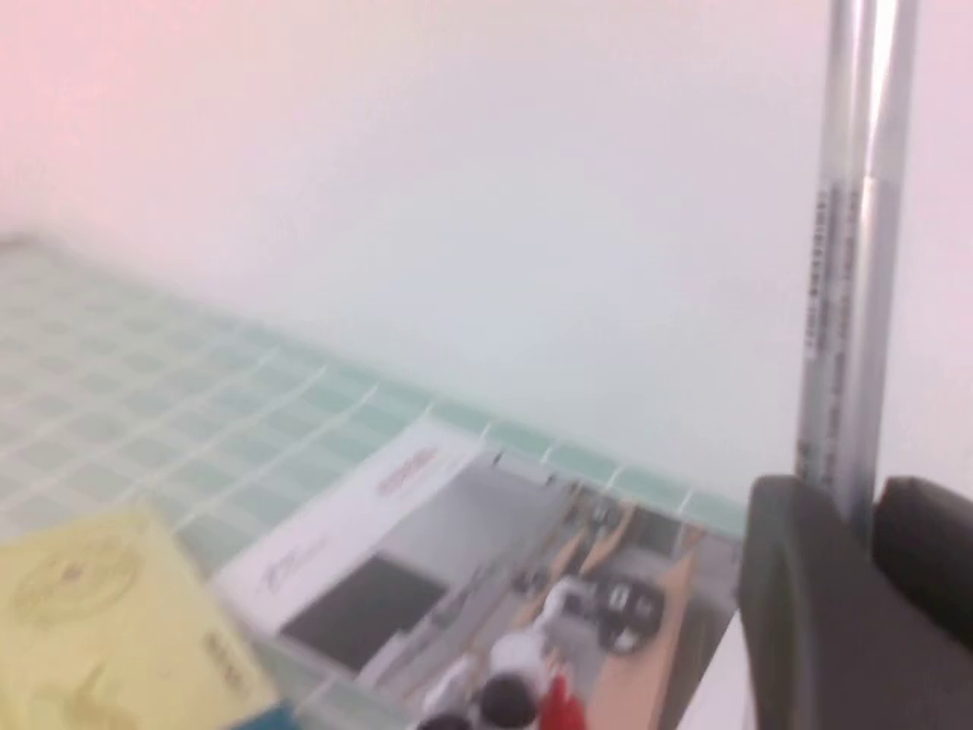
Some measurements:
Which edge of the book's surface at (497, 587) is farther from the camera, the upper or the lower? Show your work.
Normal (right, down, forward): x=0.10, y=-0.88, z=-0.46
Result: Upper
